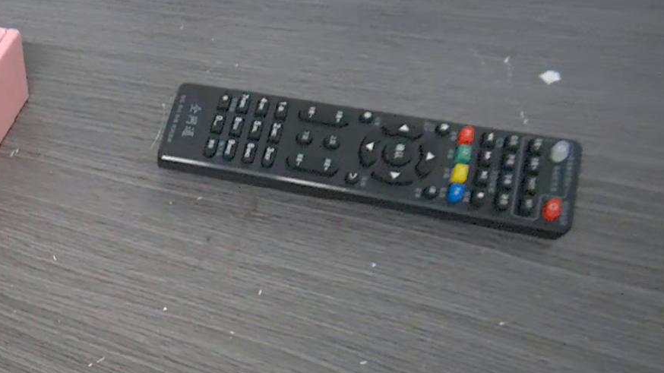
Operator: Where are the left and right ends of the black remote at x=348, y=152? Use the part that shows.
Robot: x=165, y=122 and x=593, y=191
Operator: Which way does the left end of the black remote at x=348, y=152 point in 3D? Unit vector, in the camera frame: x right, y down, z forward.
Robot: x=-0.95, y=-0.28, z=-0.17
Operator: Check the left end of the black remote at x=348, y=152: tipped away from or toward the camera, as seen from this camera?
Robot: Toward
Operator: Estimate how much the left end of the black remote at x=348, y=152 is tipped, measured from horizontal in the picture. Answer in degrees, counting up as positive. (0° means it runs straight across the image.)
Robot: 9
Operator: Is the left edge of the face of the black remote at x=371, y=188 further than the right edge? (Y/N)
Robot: N
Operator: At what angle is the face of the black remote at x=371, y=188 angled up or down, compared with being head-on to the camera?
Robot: 37° up
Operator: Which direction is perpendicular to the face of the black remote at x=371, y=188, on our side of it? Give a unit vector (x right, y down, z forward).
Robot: x=0.30, y=-0.58, z=-0.76
